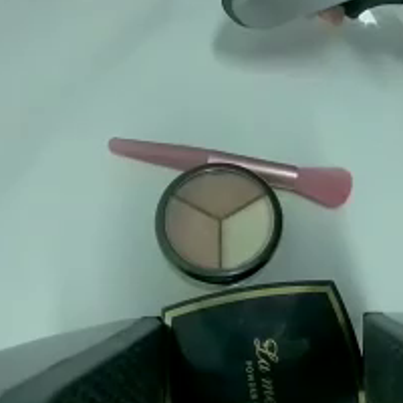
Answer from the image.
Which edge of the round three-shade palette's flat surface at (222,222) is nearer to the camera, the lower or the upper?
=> Lower
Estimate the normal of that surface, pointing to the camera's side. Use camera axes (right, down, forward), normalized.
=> [-0.05, -0.41, -0.91]
